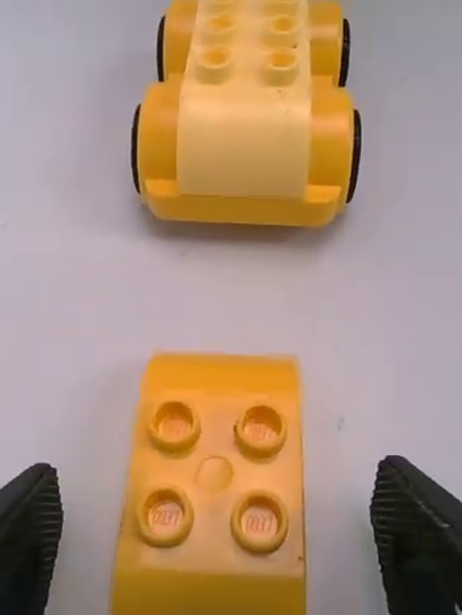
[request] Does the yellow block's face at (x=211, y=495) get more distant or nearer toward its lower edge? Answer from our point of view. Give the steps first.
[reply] Normal (right, down, forward): x=-0.03, y=-0.56, z=-0.83
Result: nearer
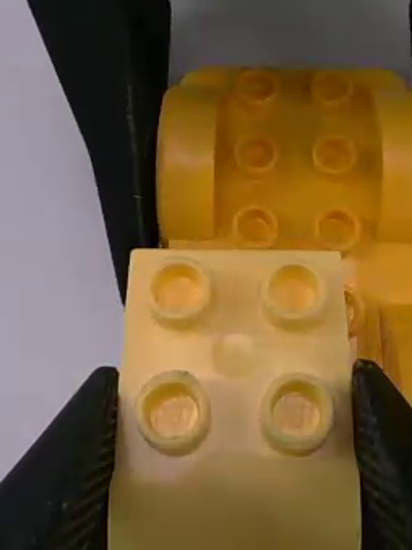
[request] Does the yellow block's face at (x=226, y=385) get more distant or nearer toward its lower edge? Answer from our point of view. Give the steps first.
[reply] Normal (right, down, forward): x=-0.03, y=-0.34, z=-0.94
Result: nearer
